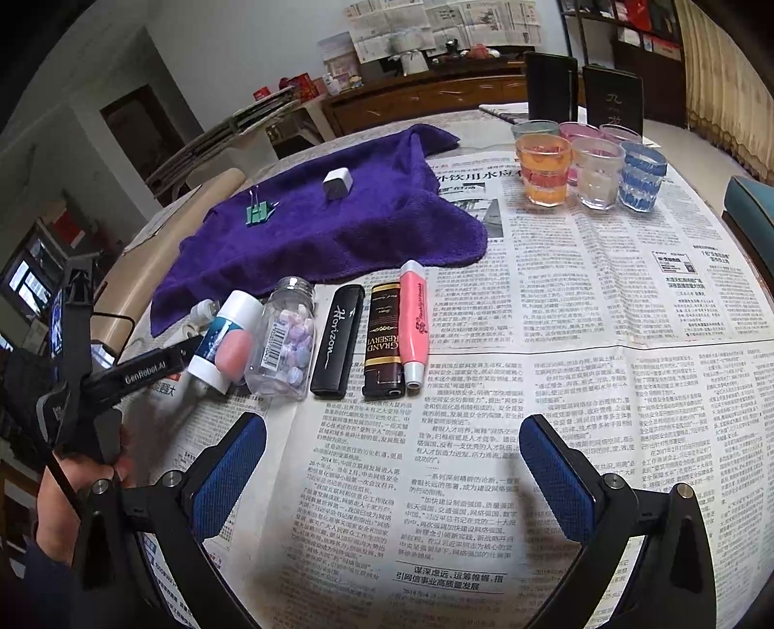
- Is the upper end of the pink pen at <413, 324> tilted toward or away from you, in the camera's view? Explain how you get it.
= Ends: upper <412, 260>; lower <414, 389>
Axis, lower to upper (right, down, forward): [0.04, -0.80, 0.60]
Result: away from me
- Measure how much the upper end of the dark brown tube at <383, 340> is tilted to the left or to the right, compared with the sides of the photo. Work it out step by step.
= Ends: upper <383, 281>; lower <384, 399>
Result: 0°
